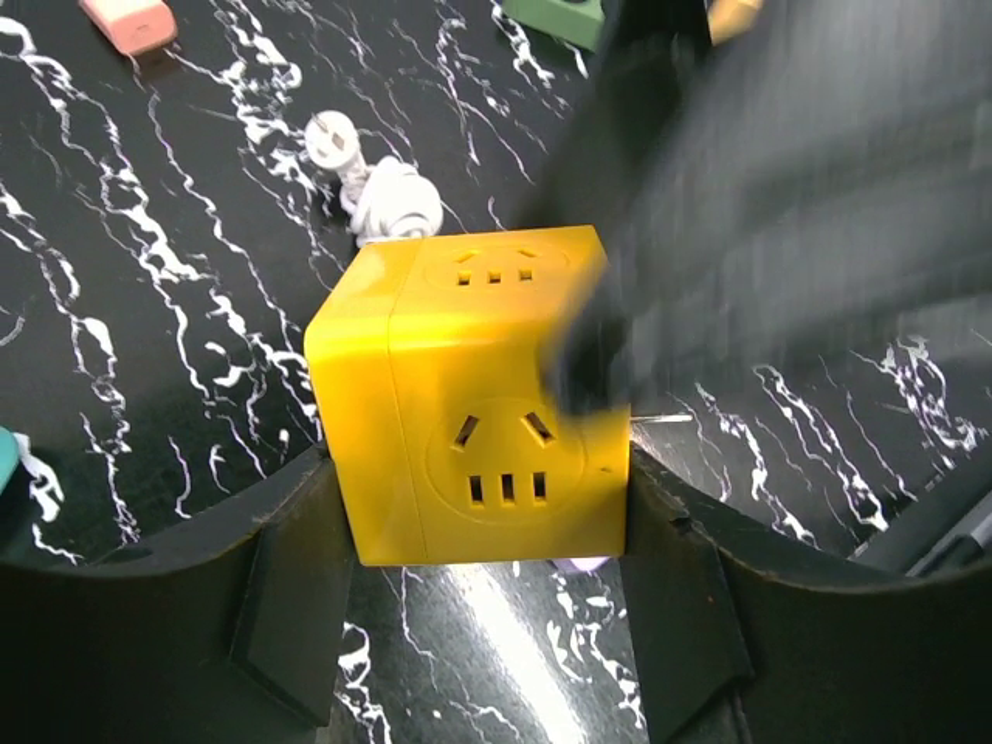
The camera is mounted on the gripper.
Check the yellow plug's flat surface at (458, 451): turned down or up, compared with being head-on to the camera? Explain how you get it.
Normal (right, down, forward): (0.00, 0.48, -0.88)
Result: down
